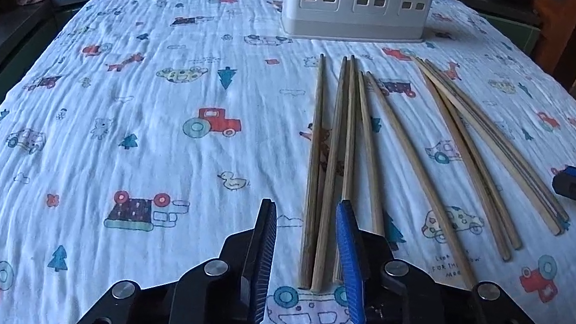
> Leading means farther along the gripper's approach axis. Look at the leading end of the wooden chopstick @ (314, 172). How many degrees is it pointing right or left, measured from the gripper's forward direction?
5 deg right
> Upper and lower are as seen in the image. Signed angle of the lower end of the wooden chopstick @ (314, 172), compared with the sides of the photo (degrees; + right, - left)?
-4
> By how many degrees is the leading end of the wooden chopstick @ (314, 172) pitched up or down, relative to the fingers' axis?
29 deg up
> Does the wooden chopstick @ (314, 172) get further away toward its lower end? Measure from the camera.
nope
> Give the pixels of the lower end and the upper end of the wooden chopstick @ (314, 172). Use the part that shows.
(305, 289) and (321, 54)
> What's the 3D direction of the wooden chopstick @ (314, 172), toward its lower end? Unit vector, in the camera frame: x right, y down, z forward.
x=-0.11, y=0.77, z=-0.63
